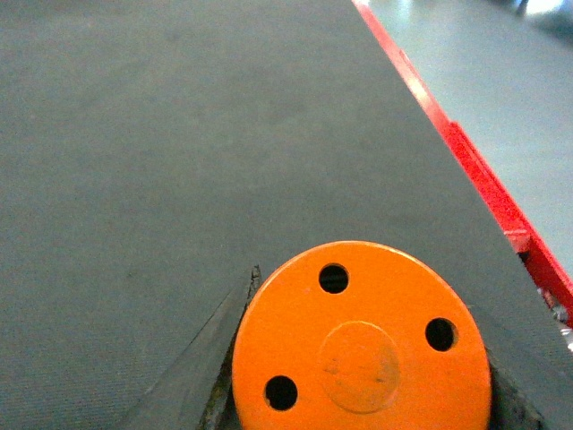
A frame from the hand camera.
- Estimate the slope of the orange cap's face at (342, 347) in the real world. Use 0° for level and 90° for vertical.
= 27 degrees
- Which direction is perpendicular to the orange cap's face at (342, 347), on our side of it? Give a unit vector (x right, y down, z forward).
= (-0.04, -0.29, -0.96)
